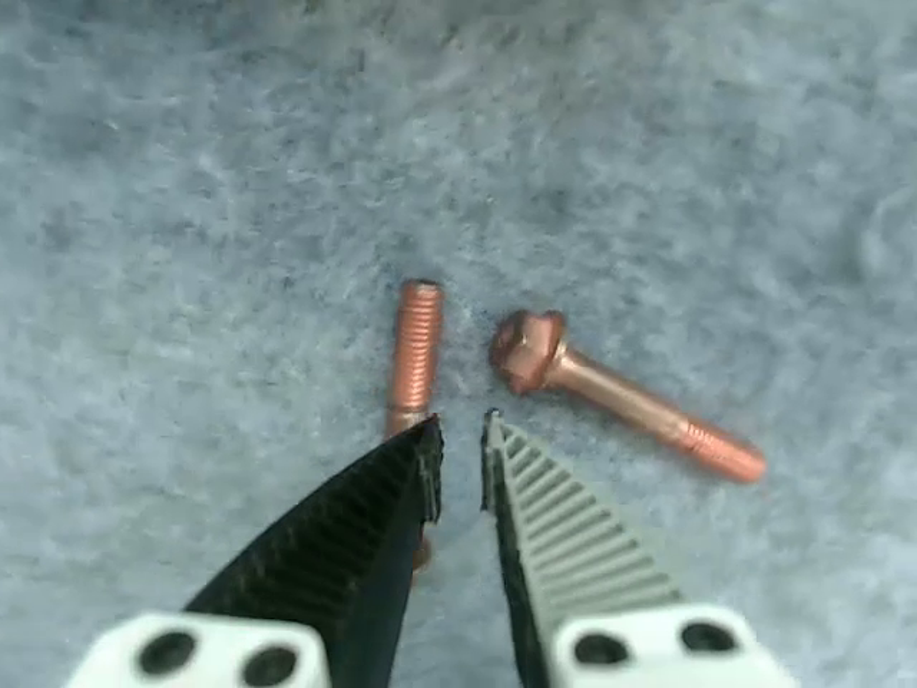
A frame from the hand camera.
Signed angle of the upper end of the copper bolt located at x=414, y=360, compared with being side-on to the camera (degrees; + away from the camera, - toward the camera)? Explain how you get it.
Ends: upper x=425, y=280; lower x=403, y=440
Axis, lower to upper (right, down, forward): x=0.15, y=-0.95, z=-0.26
Result: -17

